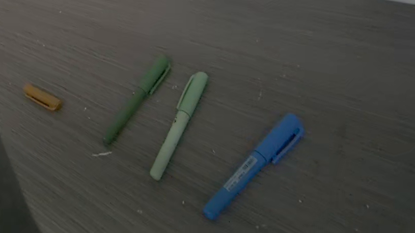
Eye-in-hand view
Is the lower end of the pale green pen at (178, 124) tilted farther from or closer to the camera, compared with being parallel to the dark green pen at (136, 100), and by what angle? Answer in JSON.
{"direction": "closer", "degrees": 2}

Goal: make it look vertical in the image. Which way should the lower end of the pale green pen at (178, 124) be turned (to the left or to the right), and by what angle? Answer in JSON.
{"turn": "right", "degrees": 23}

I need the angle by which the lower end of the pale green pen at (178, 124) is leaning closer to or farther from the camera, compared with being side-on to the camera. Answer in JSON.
{"direction": "closer", "degrees": 26}

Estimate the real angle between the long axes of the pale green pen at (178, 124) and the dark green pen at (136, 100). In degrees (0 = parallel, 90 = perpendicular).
8°

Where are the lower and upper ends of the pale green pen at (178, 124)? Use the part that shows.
(154, 179) and (201, 71)

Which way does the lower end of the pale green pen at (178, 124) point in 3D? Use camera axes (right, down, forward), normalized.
[-0.38, 0.80, -0.47]

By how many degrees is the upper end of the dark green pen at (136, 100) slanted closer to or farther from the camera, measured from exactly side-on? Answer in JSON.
{"direction": "farther", "degrees": 23}

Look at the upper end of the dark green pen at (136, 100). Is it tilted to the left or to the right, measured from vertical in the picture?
right

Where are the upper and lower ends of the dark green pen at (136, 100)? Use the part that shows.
(168, 57) and (103, 143)

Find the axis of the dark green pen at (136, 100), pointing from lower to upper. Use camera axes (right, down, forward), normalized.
[0.51, -0.74, 0.45]

